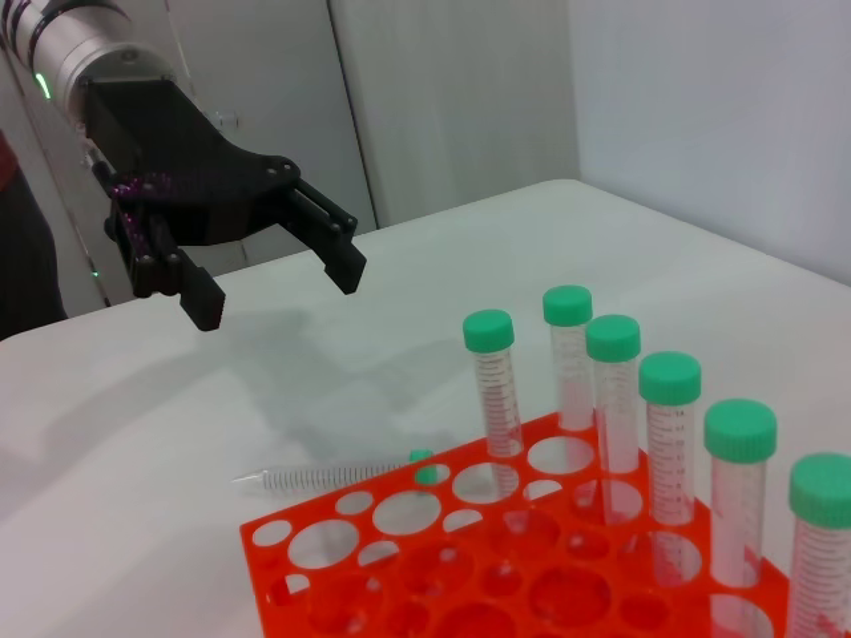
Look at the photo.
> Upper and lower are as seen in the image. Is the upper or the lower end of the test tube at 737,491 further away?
lower
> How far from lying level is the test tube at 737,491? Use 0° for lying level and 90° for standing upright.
82 degrees
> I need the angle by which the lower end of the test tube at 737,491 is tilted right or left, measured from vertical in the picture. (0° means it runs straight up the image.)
left by 1 degree
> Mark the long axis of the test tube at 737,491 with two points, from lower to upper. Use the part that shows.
735,586 and 739,399
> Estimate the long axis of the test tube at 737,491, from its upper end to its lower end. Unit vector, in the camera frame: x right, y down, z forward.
(0.20, 0.81, 0.55)
